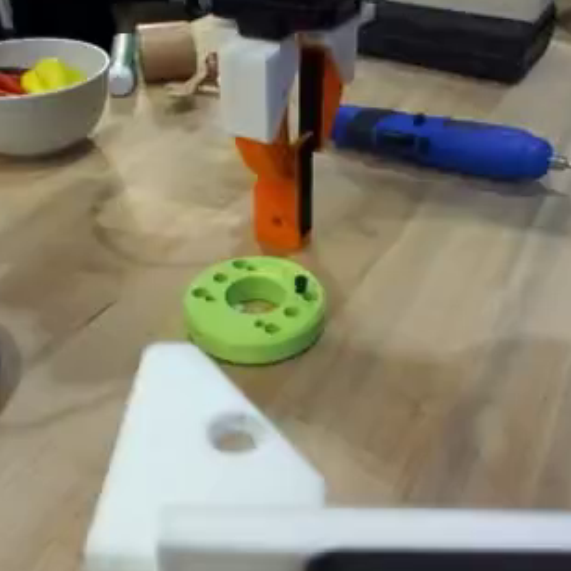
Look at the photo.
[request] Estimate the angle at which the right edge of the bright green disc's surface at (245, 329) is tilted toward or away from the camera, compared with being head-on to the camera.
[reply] 4 deg toward the camera
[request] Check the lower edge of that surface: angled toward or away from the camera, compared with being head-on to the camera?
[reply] toward the camera
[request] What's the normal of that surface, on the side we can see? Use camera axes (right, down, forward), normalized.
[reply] [-0.01, -0.78, -0.62]
